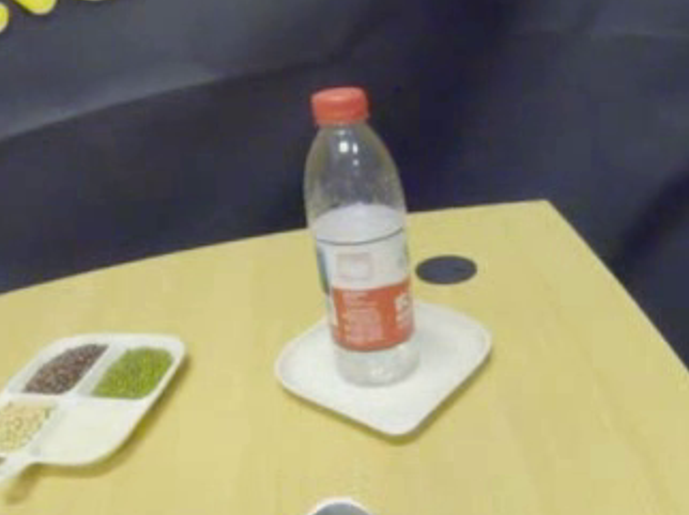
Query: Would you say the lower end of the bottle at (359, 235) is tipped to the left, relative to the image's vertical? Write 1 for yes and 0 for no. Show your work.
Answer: Ends: lower (382, 385); upper (336, 87)
Result: 0
